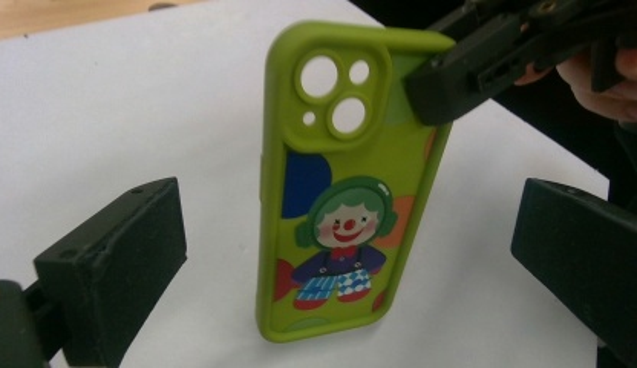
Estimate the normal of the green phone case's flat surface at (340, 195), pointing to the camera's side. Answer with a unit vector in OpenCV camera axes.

x=0.31, y=0.51, z=-0.81

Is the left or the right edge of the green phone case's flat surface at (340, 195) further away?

Right

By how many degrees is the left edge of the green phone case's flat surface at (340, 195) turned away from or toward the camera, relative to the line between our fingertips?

17° toward

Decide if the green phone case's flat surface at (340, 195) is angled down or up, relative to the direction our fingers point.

Down

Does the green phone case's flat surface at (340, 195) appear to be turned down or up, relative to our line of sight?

Down

